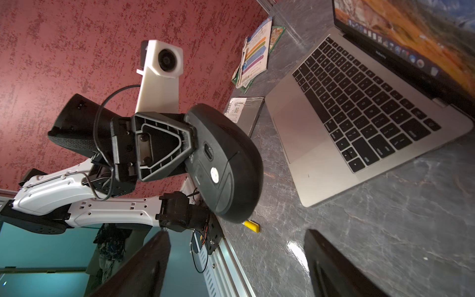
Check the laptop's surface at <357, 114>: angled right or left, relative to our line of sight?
left
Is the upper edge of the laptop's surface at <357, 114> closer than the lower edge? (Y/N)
N
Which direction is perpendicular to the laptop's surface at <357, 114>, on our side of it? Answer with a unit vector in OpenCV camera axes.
[-0.77, -0.34, -0.54]
